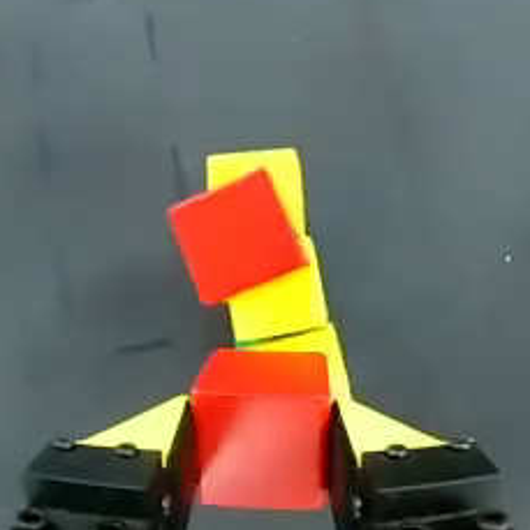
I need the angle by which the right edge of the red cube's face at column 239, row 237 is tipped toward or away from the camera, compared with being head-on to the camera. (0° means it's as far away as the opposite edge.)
10° toward the camera
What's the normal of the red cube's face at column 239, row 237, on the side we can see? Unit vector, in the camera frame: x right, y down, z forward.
x=-0.12, y=-0.04, z=-0.99
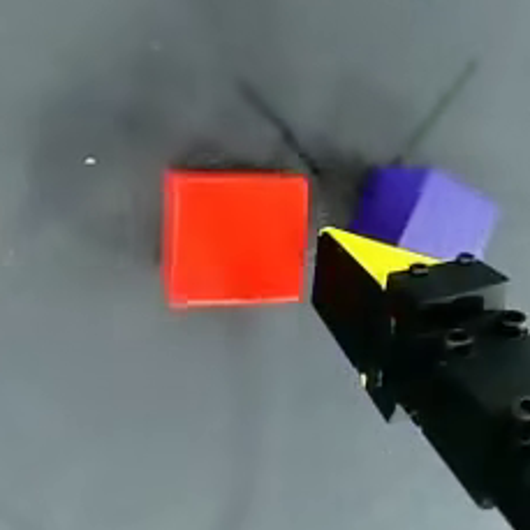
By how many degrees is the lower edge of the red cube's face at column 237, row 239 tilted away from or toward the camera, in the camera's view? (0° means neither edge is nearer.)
10° away from the camera
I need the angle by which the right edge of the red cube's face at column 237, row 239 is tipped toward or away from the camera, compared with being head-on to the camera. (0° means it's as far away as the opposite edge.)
13° away from the camera
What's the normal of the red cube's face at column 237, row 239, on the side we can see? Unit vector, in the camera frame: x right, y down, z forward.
x=0.28, y=0.22, z=-0.93
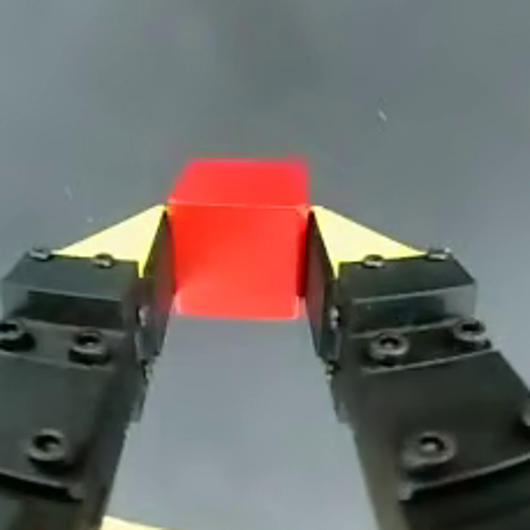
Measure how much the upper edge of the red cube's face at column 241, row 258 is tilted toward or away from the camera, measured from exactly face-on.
31° toward the camera
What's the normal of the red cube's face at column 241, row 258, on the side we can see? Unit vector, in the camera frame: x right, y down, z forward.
x=-0.04, y=0.52, z=-0.85
